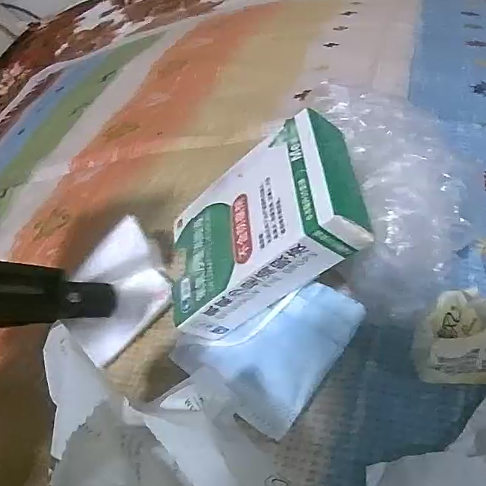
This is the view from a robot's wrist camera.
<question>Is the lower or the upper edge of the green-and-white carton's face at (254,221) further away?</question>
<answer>Upper.</answer>
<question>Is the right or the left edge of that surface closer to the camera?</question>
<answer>Right.</answer>
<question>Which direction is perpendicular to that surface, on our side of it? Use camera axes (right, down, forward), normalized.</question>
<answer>(-0.75, -0.36, -0.55)</answer>
